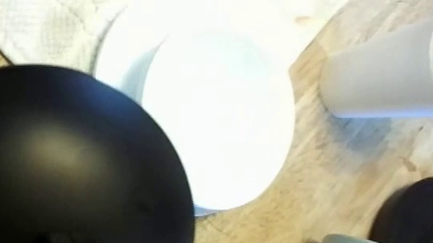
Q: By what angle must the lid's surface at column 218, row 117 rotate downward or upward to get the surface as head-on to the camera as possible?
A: turn it downward by 7 deg
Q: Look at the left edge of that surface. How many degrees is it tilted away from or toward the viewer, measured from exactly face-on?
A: toward the viewer by 43 deg
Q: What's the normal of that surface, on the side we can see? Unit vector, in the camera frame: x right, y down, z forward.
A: x=0.68, y=-0.08, z=-0.73
